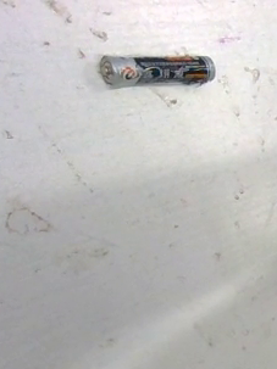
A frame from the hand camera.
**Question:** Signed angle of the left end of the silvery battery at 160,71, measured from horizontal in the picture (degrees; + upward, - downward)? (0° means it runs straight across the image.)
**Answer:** -1

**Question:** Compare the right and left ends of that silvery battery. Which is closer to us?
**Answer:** left

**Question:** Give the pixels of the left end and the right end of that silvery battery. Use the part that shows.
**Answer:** 100,72 and 215,70

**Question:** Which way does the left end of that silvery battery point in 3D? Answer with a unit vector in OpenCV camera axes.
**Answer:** (-0.89, 0.22, -0.41)

